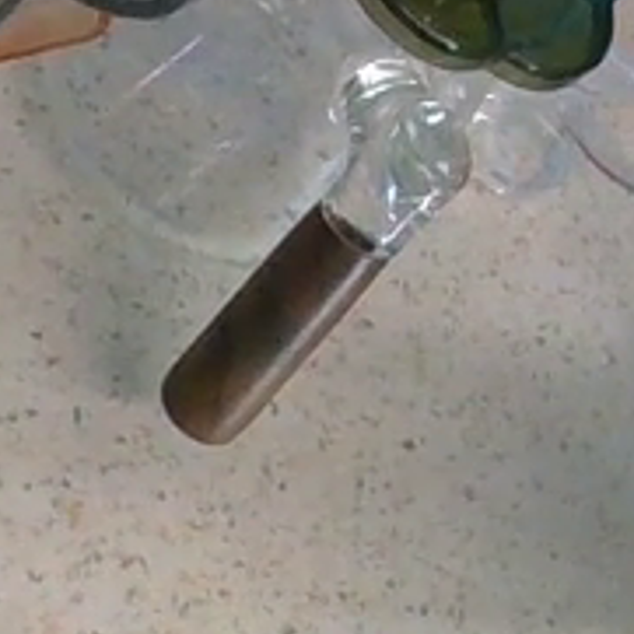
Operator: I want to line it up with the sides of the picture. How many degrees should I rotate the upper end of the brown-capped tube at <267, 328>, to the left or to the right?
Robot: turn it to the left by 40 degrees
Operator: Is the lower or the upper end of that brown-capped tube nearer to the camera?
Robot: the upper end
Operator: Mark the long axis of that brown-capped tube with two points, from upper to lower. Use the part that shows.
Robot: <351, 227> and <182, 429>
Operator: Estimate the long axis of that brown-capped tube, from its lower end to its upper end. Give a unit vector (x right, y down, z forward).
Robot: (0.59, -0.69, -0.41)
